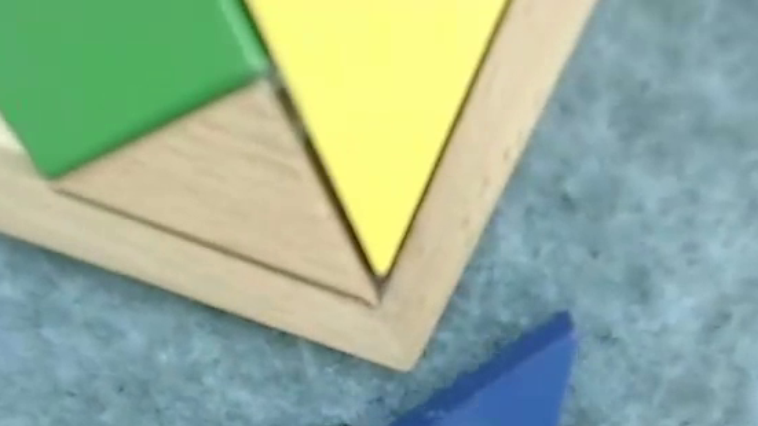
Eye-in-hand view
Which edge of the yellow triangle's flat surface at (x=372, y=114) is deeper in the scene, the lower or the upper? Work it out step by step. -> Normal (right, down, forward): [-0.02, 0.31, -0.95]
Result: Lower.
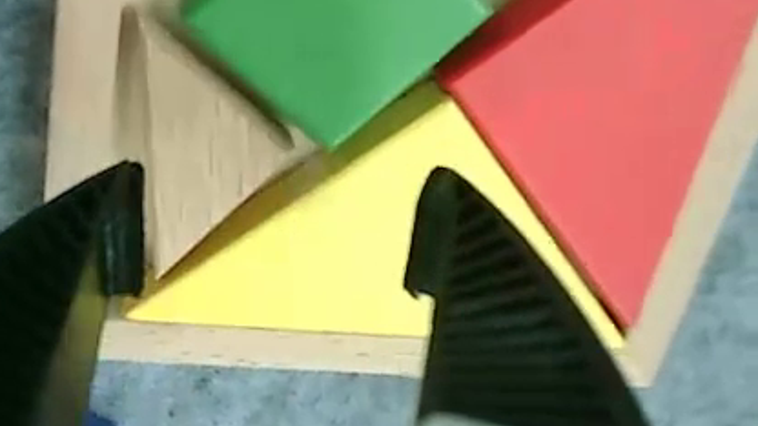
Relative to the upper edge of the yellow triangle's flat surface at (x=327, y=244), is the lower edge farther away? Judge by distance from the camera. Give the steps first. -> Normal (right, down, forward): [0.26, 0.57, -0.78]
Result: Yes.
